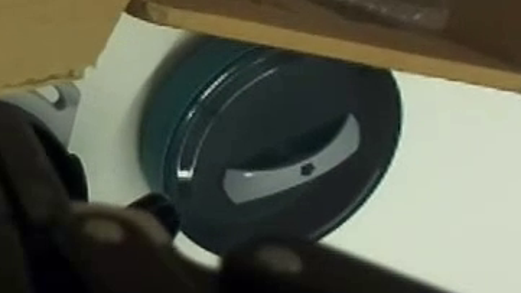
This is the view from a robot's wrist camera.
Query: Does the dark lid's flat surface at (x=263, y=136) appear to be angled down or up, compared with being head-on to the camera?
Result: down
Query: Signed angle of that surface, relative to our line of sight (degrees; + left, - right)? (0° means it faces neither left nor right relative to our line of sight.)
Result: -34
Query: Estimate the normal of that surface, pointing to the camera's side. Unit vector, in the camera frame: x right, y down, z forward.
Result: x=0.51, y=0.39, z=-0.76
